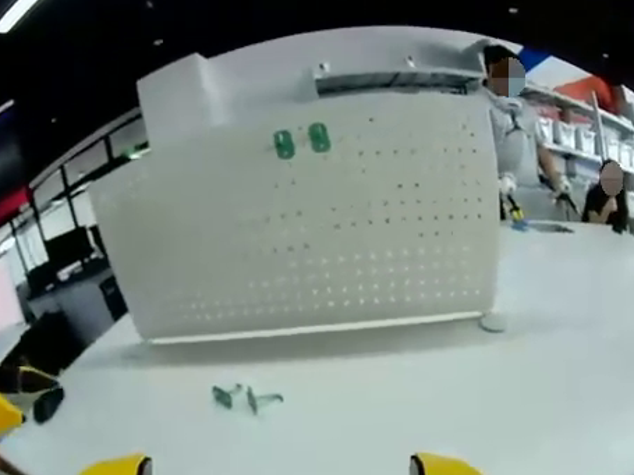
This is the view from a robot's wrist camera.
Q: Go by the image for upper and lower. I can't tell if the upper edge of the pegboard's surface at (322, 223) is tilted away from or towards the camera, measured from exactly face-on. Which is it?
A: Towards the camera.
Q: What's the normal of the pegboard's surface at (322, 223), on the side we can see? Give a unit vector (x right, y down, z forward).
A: x=-0.07, y=0.23, z=-0.97
